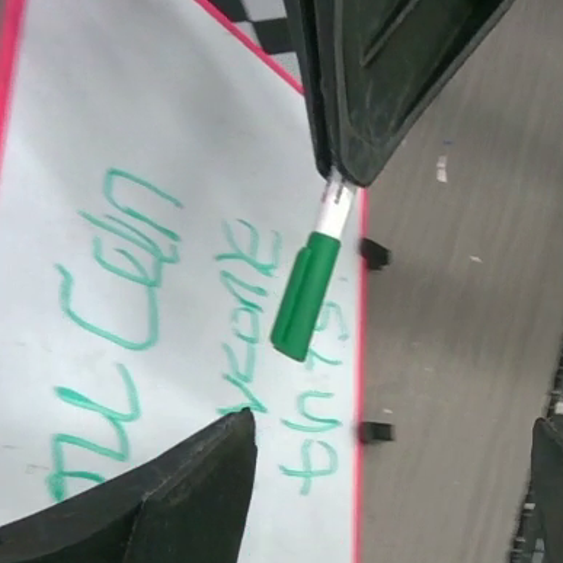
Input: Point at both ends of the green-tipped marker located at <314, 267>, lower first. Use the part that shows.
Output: <284, 356> and <346, 176>
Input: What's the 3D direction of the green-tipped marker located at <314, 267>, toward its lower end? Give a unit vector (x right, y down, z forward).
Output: [-0.33, 0.94, -0.09]
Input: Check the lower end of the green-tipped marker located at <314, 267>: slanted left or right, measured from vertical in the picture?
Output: Left
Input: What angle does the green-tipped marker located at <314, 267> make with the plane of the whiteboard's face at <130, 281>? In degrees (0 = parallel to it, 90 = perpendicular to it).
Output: 20°
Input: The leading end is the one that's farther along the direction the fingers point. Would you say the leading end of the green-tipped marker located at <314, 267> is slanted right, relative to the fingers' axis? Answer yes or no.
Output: Yes
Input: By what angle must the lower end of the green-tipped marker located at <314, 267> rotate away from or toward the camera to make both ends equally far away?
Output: Turn it 7° away from the camera
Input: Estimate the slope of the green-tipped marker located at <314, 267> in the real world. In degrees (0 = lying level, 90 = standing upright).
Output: 16°
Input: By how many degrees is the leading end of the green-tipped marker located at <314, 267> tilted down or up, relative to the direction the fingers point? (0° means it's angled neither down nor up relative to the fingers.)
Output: 37° up
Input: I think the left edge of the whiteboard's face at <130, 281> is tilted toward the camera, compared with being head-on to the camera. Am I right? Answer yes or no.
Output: Yes
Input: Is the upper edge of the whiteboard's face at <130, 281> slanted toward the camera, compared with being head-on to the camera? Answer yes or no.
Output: No
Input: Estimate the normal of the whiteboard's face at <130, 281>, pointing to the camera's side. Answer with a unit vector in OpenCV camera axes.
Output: [0.78, -0.15, -0.60]
